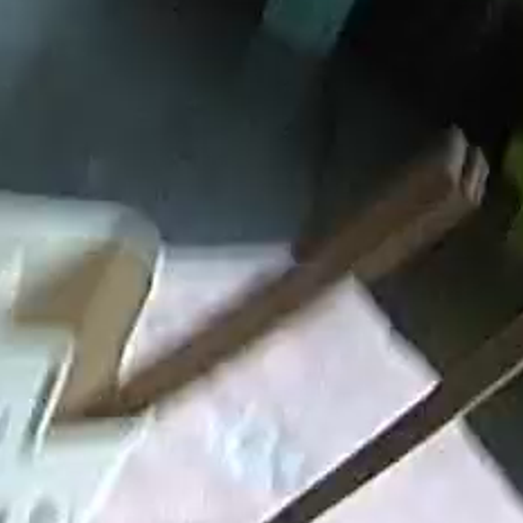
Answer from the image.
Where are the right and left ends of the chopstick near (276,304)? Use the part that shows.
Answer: (483,163) and (61,436)
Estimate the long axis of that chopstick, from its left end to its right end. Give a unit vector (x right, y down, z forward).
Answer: x=0.72, y=-0.47, z=-0.50
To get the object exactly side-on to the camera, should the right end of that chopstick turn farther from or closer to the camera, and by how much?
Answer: turn it farther from the camera by 32°
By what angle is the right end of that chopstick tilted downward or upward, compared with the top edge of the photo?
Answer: up by 33°
